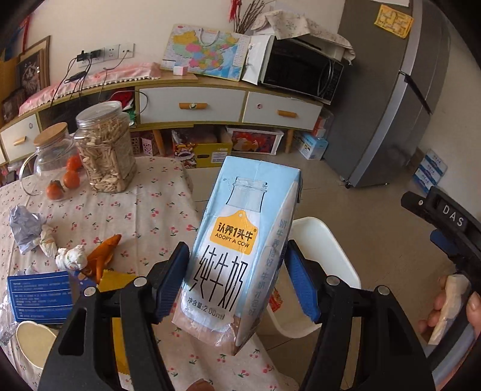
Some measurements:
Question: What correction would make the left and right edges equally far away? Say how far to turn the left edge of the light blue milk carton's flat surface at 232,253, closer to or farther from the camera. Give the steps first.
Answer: Normal (right, down, forward): (-0.22, -0.35, -0.91)
Result: Turn it 15° closer to the camera

